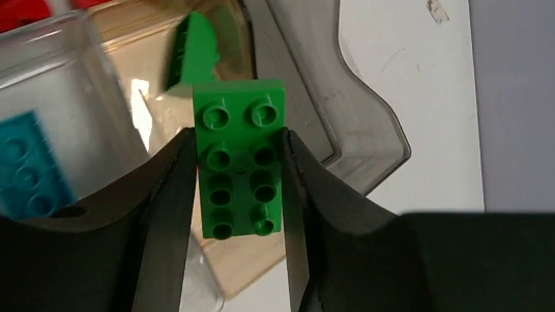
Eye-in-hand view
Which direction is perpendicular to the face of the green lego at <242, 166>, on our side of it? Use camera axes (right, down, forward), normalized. [0.11, 0.45, -0.89]
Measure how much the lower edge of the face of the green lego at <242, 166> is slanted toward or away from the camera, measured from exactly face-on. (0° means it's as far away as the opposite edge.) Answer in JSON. {"direction": "away", "degrees": 28}
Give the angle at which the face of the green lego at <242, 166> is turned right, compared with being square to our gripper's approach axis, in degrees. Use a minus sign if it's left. 5
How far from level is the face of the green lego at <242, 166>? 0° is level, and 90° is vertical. 34°
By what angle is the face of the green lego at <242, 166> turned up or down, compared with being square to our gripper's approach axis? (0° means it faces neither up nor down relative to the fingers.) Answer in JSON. {"direction": "up", "degrees": 33}
